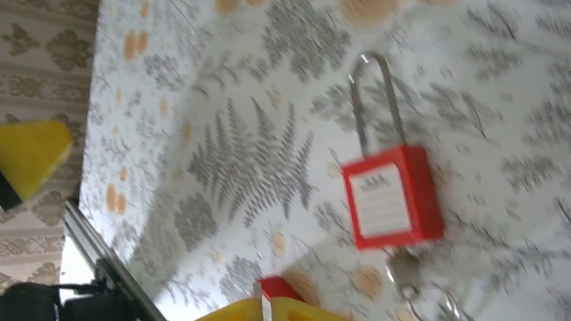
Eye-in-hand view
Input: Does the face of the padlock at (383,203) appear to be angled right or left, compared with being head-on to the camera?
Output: left
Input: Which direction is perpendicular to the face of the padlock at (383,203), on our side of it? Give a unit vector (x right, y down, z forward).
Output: (-0.73, -0.05, -0.68)
